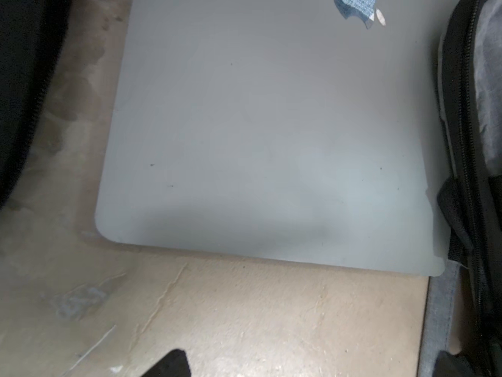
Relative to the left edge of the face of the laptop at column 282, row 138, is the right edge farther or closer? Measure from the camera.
farther
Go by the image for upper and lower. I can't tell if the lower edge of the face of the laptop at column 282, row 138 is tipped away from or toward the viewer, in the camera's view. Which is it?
toward the viewer
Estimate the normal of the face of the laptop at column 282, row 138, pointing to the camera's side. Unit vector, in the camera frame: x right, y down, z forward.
[0.16, -0.10, -0.98]
